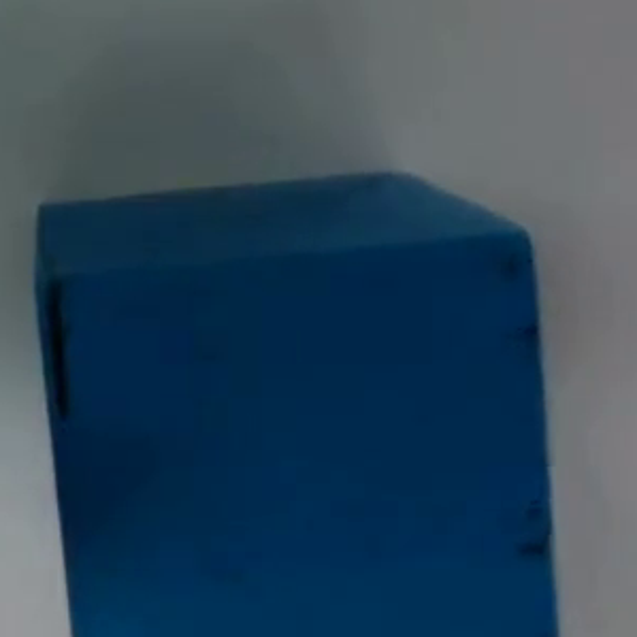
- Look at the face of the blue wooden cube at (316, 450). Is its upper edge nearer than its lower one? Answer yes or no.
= yes
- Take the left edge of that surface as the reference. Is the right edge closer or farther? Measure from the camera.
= farther
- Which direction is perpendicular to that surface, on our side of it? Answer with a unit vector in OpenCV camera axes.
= [0.21, 0.19, -0.96]
